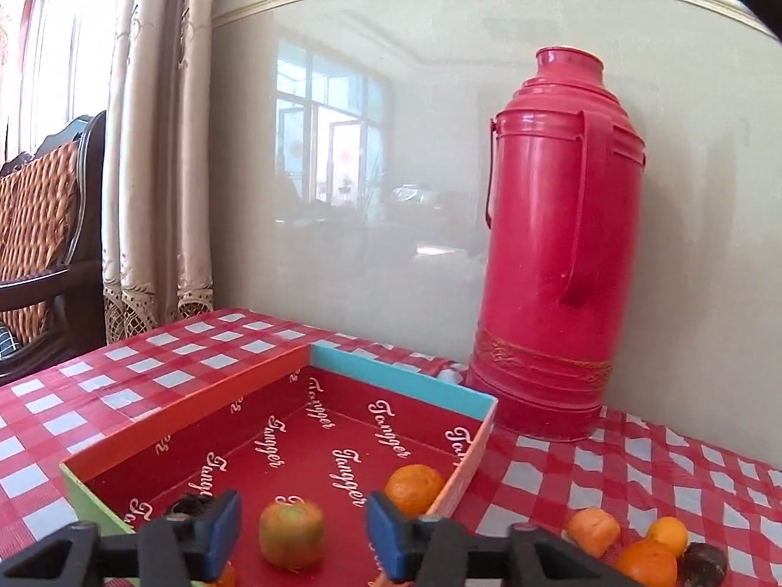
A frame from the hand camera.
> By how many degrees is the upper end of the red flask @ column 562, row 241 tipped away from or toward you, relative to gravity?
Toward me by 1 deg
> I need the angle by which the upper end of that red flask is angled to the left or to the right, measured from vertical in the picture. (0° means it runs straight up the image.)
To the right by 5 deg
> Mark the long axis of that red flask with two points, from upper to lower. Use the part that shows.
column 563, row 47 and column 527, row 435
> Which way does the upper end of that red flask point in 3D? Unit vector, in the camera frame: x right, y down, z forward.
(0.06, -0.97, -0.22)
